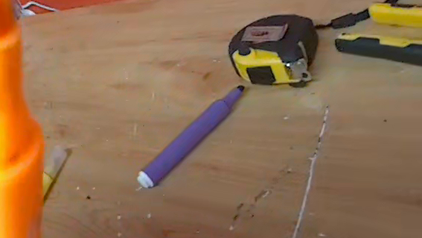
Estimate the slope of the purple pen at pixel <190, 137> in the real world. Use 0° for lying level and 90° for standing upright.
1°.
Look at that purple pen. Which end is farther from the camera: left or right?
The right end.
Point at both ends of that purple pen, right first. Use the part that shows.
<244, 86> and <140, 185>
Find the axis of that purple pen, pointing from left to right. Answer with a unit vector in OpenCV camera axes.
x=0.64, y=-0.64, z=0.43
